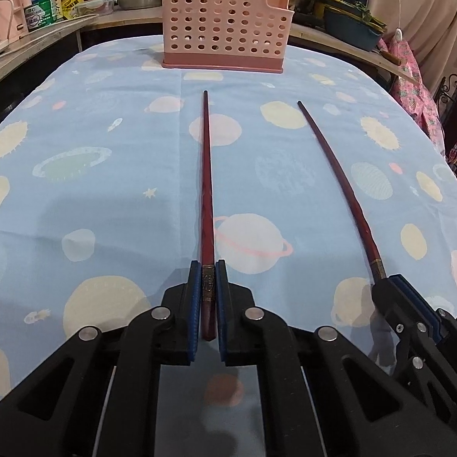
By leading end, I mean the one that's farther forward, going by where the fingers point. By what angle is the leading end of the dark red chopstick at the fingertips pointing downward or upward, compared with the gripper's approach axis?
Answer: upward by 37°
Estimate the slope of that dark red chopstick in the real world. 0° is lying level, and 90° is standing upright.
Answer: 1°
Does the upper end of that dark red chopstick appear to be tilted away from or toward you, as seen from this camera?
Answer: away from me
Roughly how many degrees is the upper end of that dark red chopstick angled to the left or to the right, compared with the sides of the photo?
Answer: to the left by 1°
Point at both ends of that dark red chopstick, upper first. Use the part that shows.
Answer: (x=205, y=90) and (x=208, y=340)
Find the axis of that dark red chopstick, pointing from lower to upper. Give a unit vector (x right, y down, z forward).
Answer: [-0.06, -0.85, 0.52]
